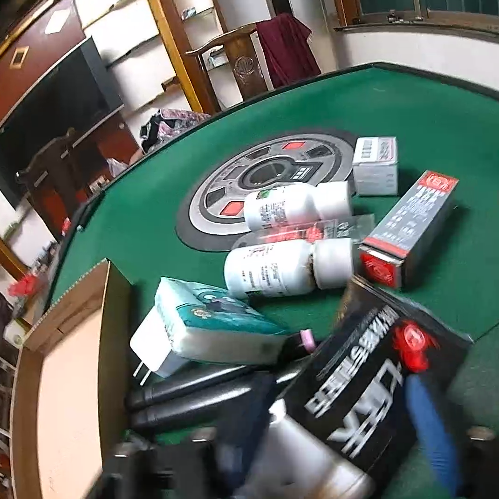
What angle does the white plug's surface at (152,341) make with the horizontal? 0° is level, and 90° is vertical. 2°.
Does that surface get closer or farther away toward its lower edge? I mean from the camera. Closer.
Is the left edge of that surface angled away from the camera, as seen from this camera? Yes.
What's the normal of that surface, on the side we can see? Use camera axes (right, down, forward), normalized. (-0.43, -0.65, -0.63)
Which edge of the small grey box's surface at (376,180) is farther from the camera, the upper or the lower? Lower.
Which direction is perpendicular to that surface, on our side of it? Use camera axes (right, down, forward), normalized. (-0.31, 0.72, -0.62)
